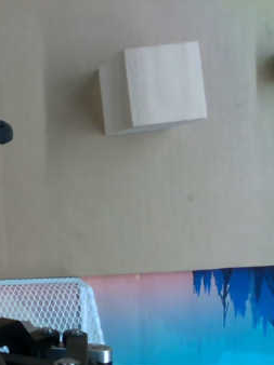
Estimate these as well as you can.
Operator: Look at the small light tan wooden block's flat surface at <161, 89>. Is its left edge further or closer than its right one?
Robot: Closer.
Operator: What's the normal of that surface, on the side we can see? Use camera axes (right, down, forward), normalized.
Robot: [0.37, -0.01, -0.93]
